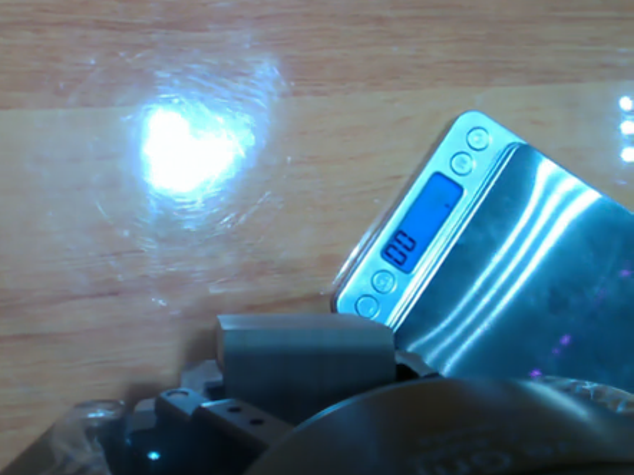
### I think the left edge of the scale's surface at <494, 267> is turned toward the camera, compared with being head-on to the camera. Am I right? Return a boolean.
True

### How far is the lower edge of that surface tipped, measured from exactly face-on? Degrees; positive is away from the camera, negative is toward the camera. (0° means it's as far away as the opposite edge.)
0

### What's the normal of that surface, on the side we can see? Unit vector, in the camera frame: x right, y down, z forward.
[0.15, -0.03, -0.99]

